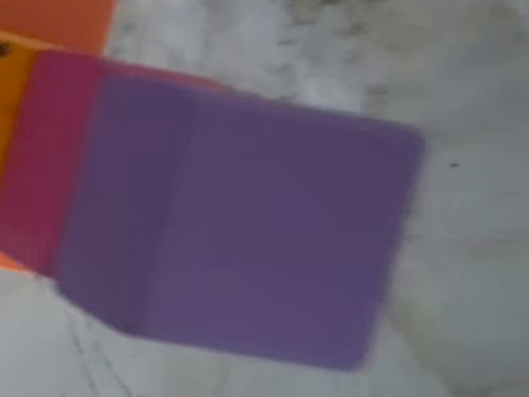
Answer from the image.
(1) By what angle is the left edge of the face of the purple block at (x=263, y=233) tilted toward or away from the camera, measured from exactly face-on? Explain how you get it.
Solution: Normal (right, down, forward): x=0.66, y=0.25, z=-0.71
Result: 43° toward the camera
